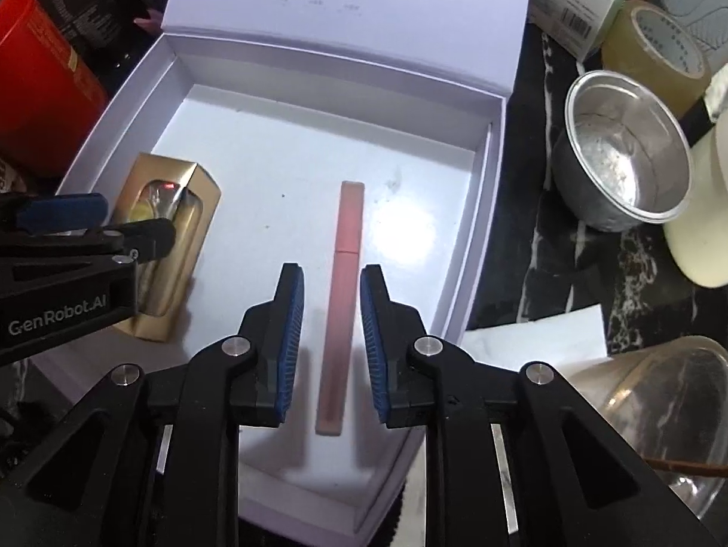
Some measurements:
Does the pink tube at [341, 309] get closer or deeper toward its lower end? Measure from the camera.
Closer
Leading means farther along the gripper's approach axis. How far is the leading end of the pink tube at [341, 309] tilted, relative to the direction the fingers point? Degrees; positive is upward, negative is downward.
47
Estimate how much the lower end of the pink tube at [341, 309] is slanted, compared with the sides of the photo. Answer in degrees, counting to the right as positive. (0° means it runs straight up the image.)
-6
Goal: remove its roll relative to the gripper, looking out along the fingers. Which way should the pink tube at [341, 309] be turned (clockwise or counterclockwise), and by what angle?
Turn it 8° CCW
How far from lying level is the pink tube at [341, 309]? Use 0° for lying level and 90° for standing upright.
2°
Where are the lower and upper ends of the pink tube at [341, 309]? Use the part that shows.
[328, 436] and [352, 181]
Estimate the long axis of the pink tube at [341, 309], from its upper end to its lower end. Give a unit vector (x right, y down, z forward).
x=-0.07, y=0.97, z=-0.24
